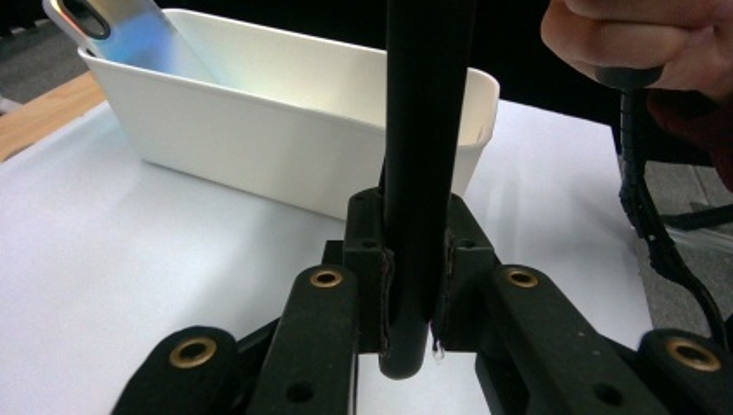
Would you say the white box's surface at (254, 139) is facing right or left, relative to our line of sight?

left

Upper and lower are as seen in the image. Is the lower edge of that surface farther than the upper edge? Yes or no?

yes

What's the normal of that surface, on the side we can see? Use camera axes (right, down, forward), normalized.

(-0.31, 0.70, -0.64)

